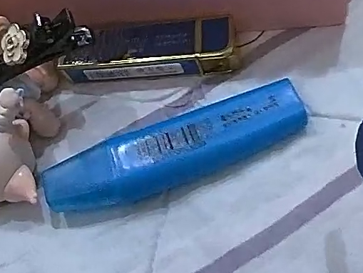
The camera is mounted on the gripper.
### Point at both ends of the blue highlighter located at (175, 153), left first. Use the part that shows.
(46, 199) and (301, 98)

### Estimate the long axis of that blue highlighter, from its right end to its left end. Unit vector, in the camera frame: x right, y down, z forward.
[-0.92, 0.38, 0.03]

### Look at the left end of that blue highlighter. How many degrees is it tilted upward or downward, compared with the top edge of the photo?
Downward by 22 deg.

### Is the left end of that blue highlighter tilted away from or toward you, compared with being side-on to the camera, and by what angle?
Away from me by 4 deg.

